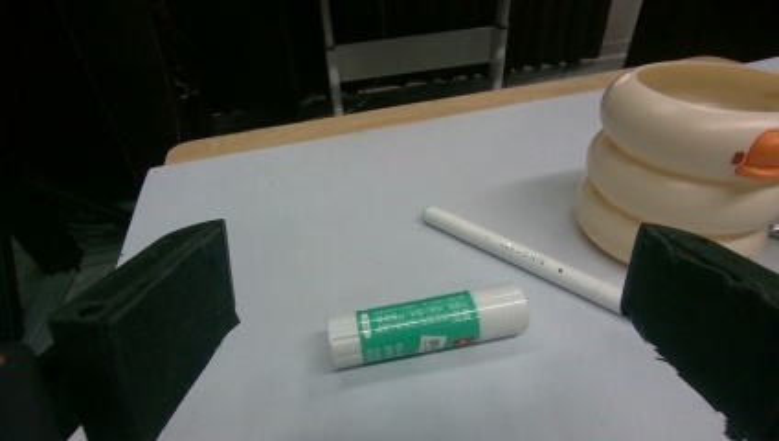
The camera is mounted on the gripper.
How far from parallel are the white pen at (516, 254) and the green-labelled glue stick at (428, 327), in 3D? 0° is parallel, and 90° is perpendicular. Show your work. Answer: Ends: right (624, 303); left (423, 211)
Axis, left to right (right, down, forward): x=0.74, y=0.37, z=-0.56
Other ends: right (528, 308); left (329, 345)
Other axis, left to right: x=0.98, y=-0.15, z=0.11
Result: 52°
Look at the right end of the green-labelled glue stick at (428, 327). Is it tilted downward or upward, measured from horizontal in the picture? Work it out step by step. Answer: Ends: right (528, 308); left (329, 345)
Result: upward
